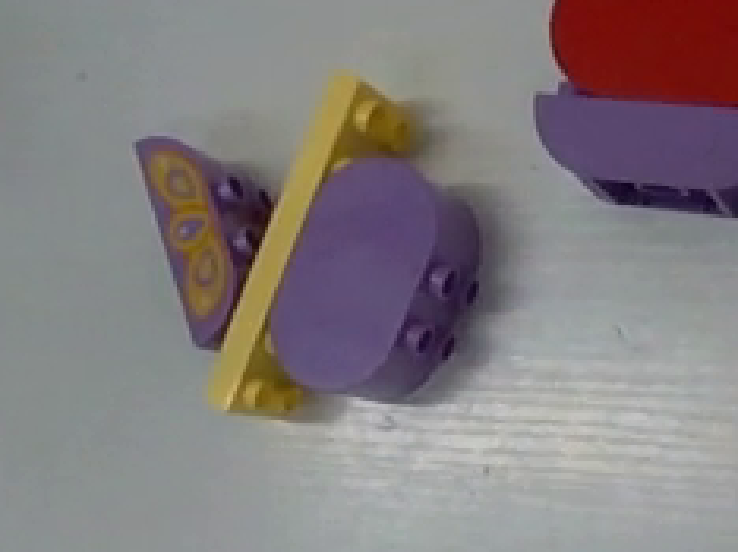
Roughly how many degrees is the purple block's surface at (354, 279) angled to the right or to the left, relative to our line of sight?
to the left by 26 degrees
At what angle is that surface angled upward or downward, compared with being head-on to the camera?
upward by 11 degrees
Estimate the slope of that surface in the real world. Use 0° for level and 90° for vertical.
1 degree
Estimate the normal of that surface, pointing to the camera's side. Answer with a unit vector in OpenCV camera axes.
[-0.43, -0.17, -0.89]
